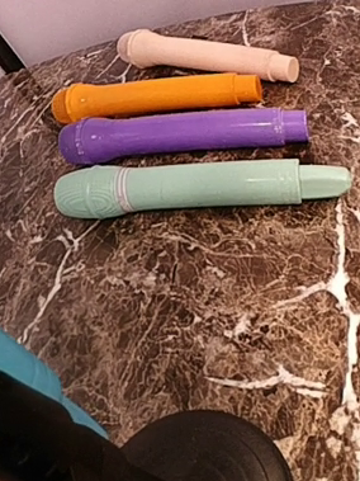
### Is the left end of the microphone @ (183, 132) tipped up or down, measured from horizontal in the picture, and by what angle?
Down by 5°

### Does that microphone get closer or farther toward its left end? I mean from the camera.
Farther

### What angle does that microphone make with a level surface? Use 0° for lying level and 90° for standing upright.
3°

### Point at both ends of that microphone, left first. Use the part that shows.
(59, 147) and (307, 126)

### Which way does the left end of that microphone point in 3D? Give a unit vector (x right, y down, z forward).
x=-0.93, y=-0.02, z=0.36

